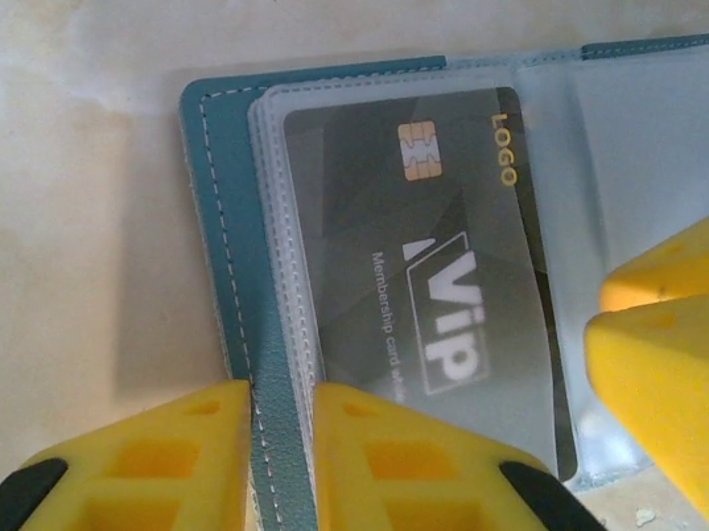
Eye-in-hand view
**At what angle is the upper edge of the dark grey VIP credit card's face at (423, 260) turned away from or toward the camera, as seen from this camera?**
1 degree toward.

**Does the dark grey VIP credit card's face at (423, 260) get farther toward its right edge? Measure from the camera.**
Yes.

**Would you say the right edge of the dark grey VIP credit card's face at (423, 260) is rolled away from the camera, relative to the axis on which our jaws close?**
Yes.

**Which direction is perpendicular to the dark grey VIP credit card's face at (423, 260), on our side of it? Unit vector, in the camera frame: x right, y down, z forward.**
[0.44, 0.02, -0.90]

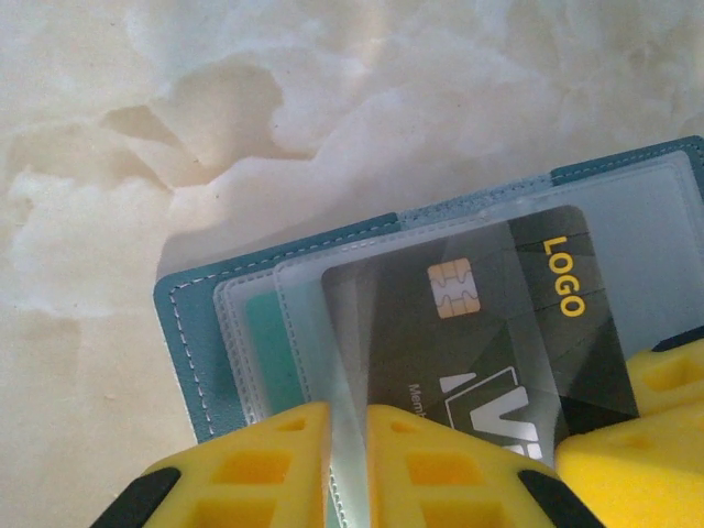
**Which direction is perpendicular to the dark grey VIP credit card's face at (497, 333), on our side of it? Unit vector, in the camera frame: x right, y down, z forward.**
[-0.10, -0.05, -0.99]

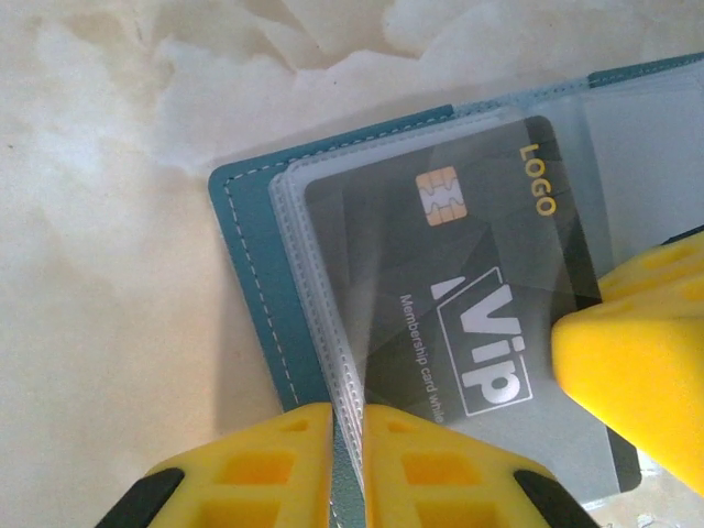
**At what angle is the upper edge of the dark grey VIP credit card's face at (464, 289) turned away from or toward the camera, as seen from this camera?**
6 degrees toward.

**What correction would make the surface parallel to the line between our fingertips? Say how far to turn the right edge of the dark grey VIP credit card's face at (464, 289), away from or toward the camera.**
Turn it 2 degrees toward the camera.

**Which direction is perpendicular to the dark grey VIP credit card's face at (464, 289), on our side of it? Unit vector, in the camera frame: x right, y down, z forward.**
[0.05, 0.04, -1.00]

